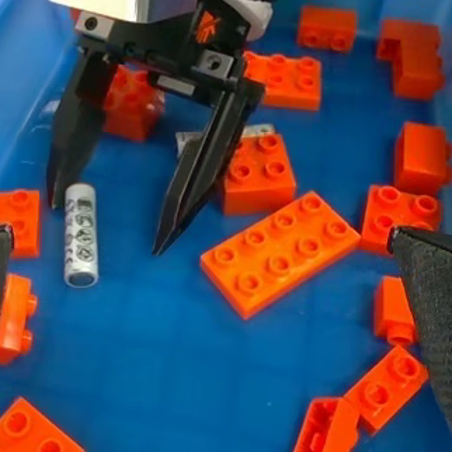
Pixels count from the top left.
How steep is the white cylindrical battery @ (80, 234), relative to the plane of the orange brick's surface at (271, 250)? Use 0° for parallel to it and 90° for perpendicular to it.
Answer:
0°
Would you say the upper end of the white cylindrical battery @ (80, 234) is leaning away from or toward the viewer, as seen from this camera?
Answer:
away from the viewer
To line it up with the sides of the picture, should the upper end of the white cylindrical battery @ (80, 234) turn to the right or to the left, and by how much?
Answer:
turn it to the right by 1°
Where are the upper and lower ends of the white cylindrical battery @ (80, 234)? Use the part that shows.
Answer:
(80, 183) and (81, 286)
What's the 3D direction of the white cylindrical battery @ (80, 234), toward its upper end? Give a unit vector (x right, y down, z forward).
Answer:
(-0.16, -0.84, 0.52)
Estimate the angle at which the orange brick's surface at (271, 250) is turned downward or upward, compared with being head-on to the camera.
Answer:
upward by 31°
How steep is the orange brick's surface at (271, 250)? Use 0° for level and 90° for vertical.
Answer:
2°
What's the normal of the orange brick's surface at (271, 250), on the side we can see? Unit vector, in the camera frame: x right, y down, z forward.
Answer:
(0.06, -0.55, -0.84)
